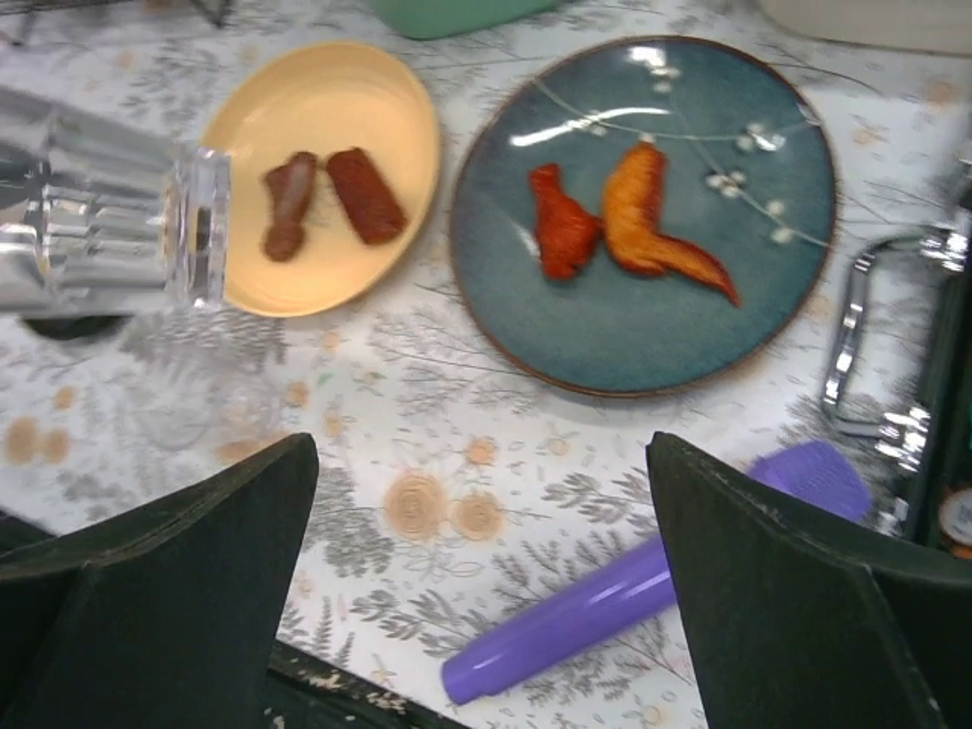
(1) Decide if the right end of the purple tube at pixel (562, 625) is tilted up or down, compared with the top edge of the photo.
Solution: Up.
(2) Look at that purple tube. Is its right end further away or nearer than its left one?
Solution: Nearer.
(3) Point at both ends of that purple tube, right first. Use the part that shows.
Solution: (675, 563) and (445, 689)
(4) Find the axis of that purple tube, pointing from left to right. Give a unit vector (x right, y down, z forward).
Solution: x=0.80, y=-0.55, z=-0.22
